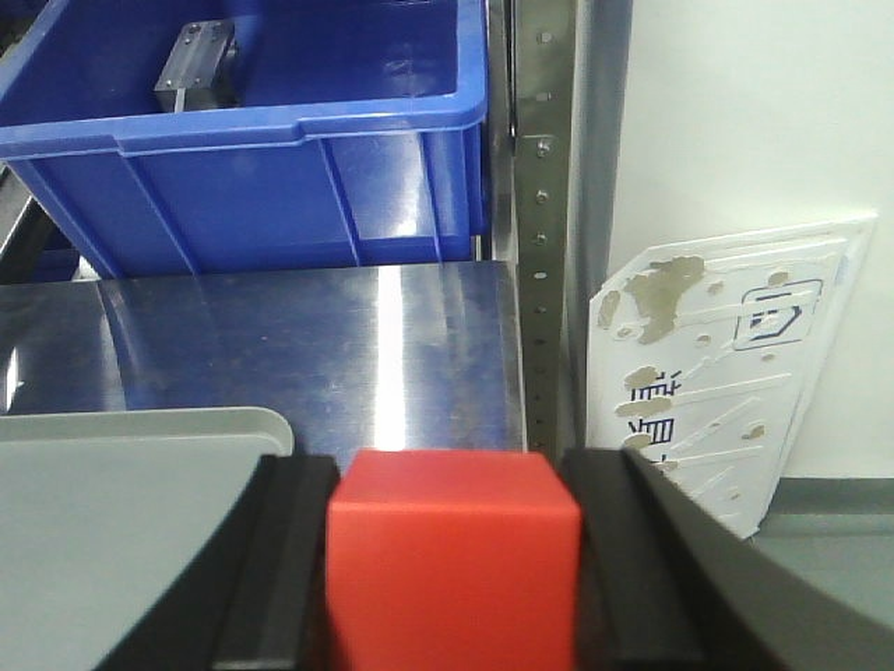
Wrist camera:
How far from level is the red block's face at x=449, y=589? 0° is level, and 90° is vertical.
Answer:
53°
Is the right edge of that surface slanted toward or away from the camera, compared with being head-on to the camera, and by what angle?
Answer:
6° away
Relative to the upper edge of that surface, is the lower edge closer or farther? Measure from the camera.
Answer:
farther
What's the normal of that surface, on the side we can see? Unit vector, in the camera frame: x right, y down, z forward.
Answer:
(0.09, 0.11, -0.99)
